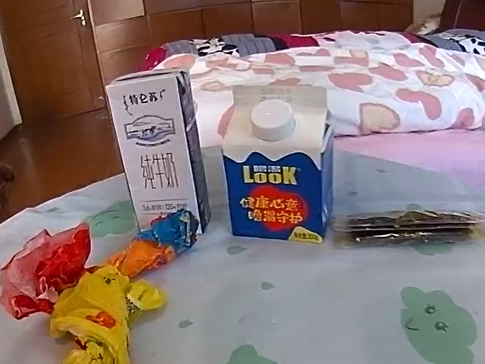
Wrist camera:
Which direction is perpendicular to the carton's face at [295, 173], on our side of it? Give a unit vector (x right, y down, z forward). x=-0.28, y=0.39, z=-0.88
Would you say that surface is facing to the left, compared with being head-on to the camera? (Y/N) Y
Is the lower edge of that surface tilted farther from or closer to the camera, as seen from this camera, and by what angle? 22 degrees farther from the camera
